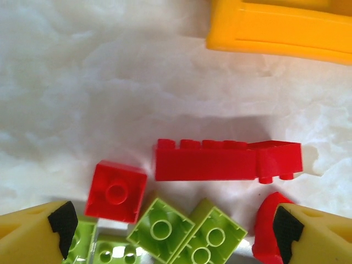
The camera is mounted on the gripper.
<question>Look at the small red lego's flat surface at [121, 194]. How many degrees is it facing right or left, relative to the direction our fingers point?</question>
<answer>8° right</answer>
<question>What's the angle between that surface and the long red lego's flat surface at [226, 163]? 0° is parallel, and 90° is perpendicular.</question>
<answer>3°</answer>
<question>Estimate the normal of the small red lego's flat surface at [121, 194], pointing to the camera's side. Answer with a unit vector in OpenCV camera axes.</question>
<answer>x=0.13, y=0.00, z=-0.99</answer>
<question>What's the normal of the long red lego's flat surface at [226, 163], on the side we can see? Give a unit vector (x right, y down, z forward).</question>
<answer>x=0.19, y=0.00, z=-0.98</answer>
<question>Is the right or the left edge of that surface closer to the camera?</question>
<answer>left</answer>
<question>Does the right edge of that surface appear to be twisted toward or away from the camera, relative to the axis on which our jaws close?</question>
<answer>away</answer>
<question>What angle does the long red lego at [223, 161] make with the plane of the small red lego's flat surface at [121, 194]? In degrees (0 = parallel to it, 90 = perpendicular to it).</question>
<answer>4°</answer>
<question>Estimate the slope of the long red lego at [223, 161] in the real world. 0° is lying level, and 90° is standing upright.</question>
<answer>1°</answer>
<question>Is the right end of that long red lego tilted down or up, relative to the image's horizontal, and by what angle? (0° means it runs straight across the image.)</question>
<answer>1° up</answer>
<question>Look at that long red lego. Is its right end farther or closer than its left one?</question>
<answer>farther</answer>
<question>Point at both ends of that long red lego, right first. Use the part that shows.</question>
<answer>[301, 160] and [155, 162]</answer>
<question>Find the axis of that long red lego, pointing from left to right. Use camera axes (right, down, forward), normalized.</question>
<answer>x=0.98, y=0.01, z=0.19</answer>
